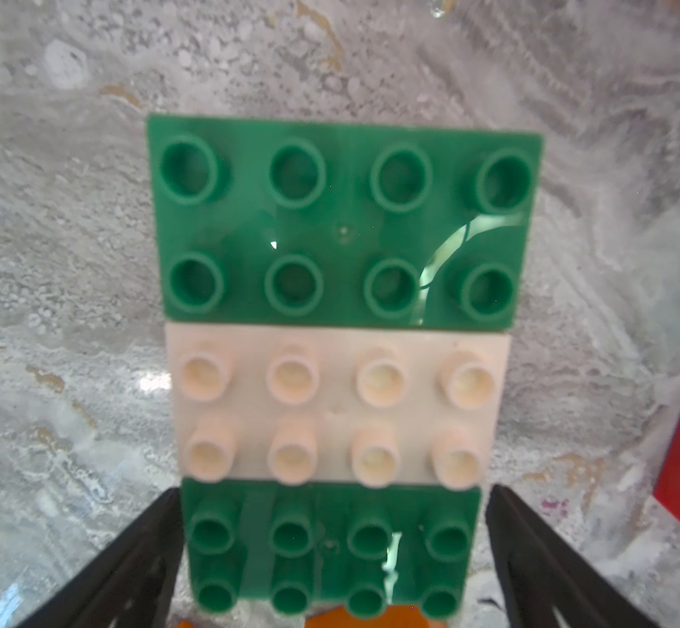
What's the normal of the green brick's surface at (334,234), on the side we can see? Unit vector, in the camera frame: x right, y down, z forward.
(0.03, 0.30, -0.95)
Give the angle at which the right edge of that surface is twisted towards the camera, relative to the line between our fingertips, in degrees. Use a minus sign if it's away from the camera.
-1
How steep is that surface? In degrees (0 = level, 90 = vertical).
0 degrees
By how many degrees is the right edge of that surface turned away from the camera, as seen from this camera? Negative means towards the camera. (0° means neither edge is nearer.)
1
